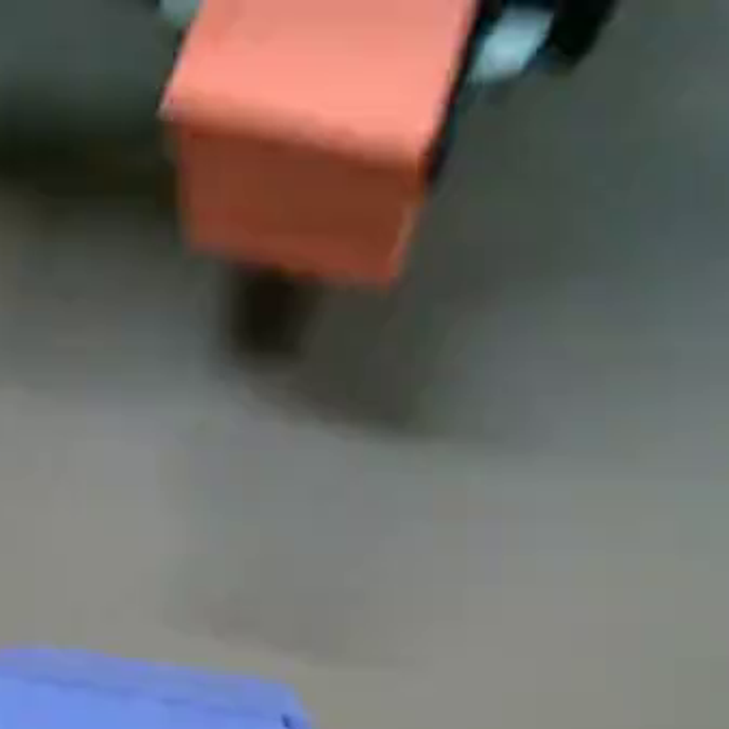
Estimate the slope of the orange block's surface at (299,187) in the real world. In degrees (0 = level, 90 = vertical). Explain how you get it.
Normal (right, down, forward): (-0.23, 0.79, -0.56)
Up: (0.07, -0.32, -0.94)
Result: 75 degrees.
